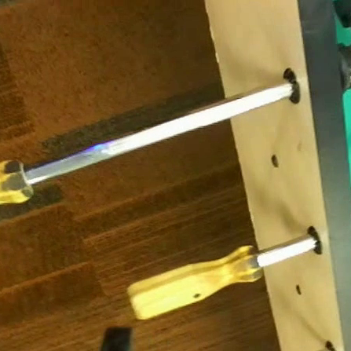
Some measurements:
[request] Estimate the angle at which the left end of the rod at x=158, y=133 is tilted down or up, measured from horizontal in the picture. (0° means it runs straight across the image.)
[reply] 19° down
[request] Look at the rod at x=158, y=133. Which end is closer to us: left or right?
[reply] the left end
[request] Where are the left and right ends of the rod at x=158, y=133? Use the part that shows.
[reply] x=26, y=179 and x=294, y=85
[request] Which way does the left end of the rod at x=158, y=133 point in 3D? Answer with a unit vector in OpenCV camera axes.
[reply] (-0.93, 0.33, -0.15)
